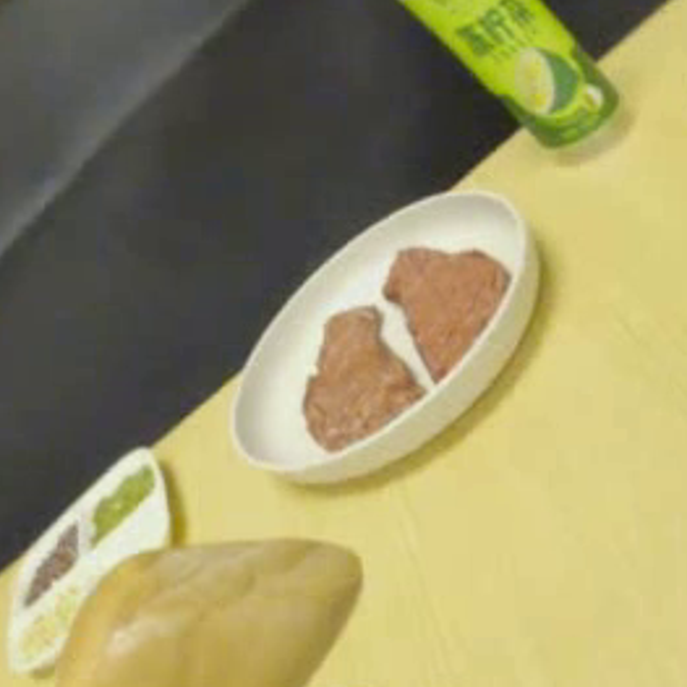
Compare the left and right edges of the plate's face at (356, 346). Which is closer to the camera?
The right edge
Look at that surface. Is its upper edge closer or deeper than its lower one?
Deeper
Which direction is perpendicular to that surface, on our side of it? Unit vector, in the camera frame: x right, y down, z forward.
[-0.63, -0.59, -0.50]
